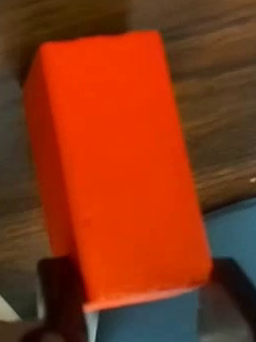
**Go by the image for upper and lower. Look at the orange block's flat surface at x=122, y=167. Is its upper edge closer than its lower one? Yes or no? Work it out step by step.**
Normal (right, down, forward): [0.30, -0.41, -0.86]
Result: no

